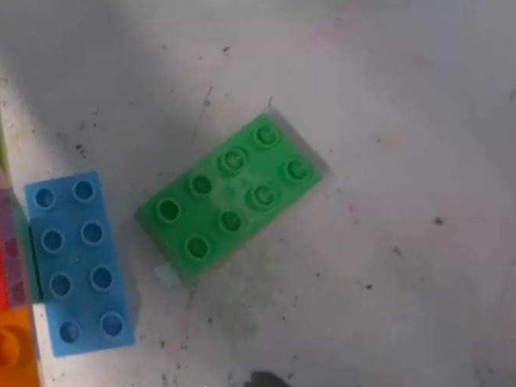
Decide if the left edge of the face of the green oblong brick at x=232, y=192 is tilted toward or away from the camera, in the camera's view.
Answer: Toward the camera.
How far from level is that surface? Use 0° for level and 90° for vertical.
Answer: 2°.
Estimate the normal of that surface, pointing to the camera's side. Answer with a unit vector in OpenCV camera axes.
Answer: x=0.34, y=-0.18, z=-0.92
